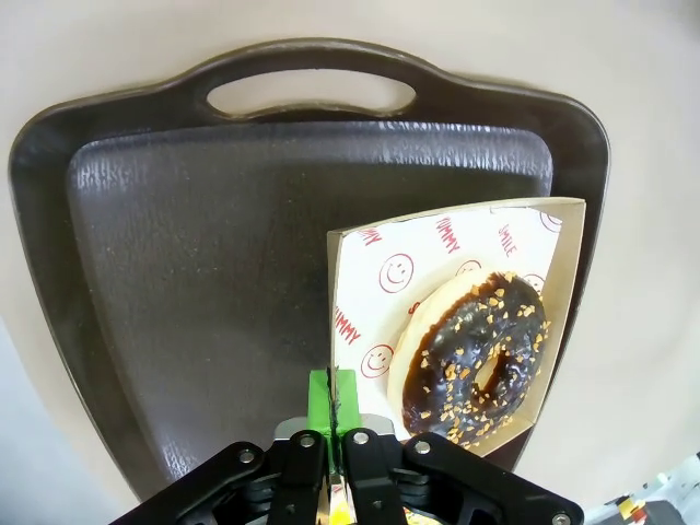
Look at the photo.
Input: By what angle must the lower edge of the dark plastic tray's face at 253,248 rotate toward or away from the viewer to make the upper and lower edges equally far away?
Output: Turn it 23 degrees toward the viewer
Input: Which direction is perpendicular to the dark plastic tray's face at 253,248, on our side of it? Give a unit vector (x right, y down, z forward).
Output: [0.13, 0.41, -0.90]
